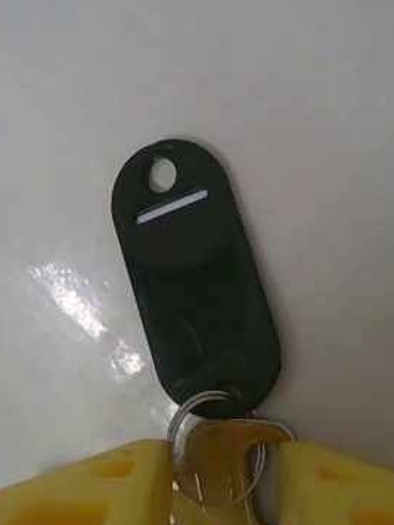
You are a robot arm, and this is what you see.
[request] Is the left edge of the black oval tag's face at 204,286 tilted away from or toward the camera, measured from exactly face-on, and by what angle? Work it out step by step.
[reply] Normal (right, down, forward): (-0.35, -0.02, -0.94)
Result: 20° away from the camera
